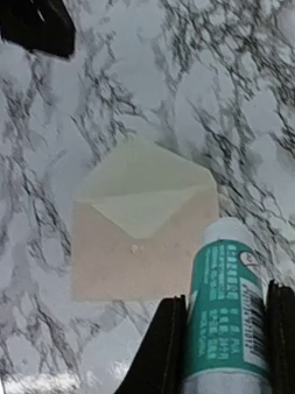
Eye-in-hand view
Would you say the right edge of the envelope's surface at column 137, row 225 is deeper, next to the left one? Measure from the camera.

no

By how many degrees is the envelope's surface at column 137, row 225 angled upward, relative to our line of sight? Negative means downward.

16

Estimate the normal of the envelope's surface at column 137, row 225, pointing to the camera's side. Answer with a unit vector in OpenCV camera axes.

x=-0.31, y=-0.33, z=-0.89

